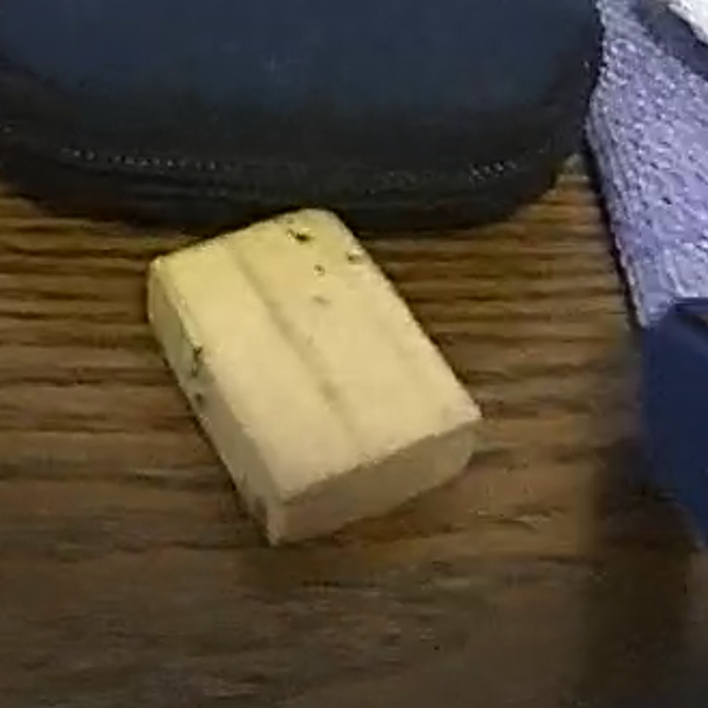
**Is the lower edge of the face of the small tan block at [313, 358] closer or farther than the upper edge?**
Closer.

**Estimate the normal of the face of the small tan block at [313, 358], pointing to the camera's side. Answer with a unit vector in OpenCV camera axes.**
(0.08, -0.58, -0.81)

